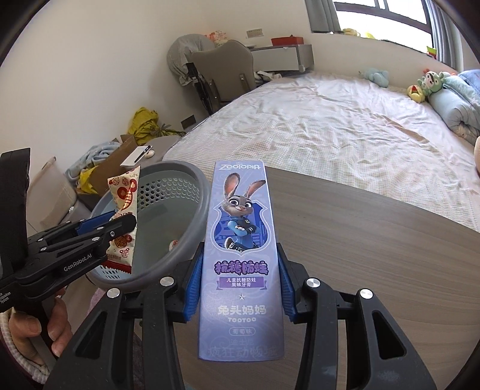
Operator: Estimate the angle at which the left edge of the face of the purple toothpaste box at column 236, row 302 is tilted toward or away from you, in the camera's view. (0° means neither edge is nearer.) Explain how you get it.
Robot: Normal (right, down, forward): (0.02, -0.71, -0.71)
Result: 0 degrees
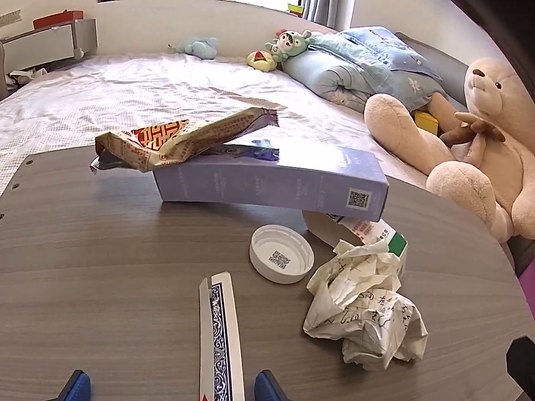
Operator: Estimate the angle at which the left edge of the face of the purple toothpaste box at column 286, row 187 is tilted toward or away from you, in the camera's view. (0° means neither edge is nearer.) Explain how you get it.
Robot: Normal (right, down, forward): (-0.08, 0.54, -0.84)
Result: away by 2 degrees
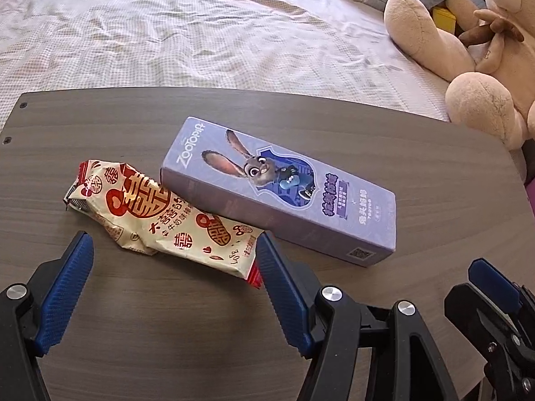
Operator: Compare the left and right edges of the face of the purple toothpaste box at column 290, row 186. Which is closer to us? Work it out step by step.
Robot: Normal (right, down, forward): (0.29, -0.46, -0.84)
Result: left
